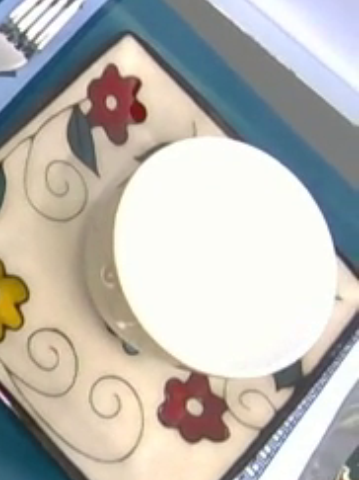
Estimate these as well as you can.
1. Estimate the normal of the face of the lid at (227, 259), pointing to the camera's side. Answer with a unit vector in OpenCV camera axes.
[0.58, -0.19, -0.79]
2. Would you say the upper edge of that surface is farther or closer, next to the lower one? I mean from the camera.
farther
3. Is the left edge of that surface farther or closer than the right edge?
closer
